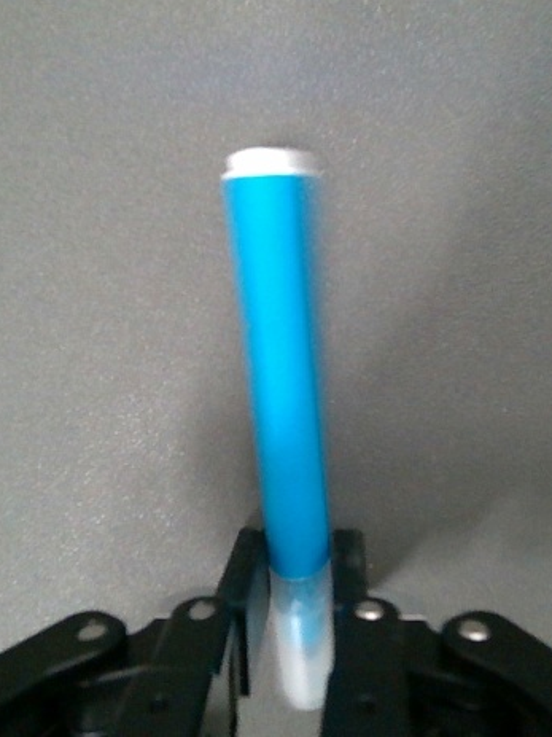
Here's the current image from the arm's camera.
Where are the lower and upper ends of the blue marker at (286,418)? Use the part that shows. (313,709) and (262,148)
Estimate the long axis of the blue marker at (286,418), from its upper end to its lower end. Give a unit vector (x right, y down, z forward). [0.09, 0.97, 0.22]
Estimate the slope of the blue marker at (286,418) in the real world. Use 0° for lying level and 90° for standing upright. 3°.
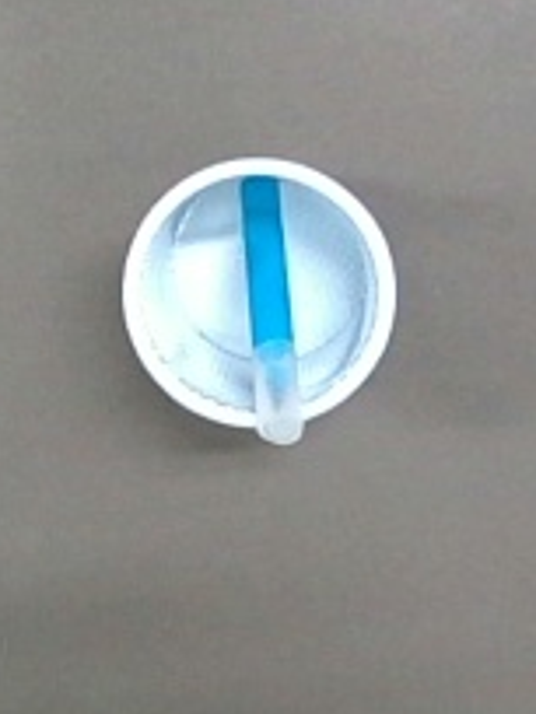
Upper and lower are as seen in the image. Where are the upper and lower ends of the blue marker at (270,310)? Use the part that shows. (259,176) and (281,443)
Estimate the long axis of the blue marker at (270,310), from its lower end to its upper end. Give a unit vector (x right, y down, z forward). [-0.06, -0.76, 0.65]
